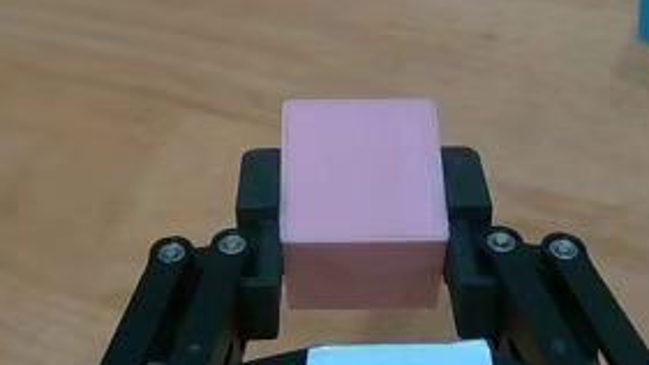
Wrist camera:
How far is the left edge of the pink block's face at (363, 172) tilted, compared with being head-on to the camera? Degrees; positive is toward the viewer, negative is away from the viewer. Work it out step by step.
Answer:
Normal (right, down, forward): x=-0.04, y=-0.56, z=-0.82
Result: -1
